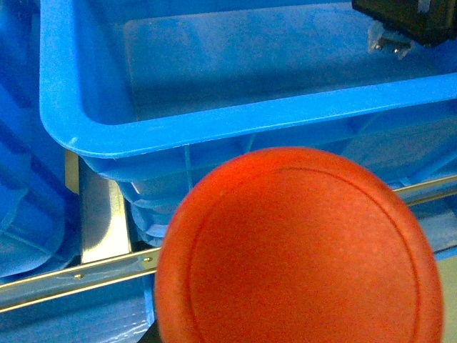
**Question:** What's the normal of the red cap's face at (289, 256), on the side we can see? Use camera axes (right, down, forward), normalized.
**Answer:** x=0.03, y=-0.26, z=-0.96

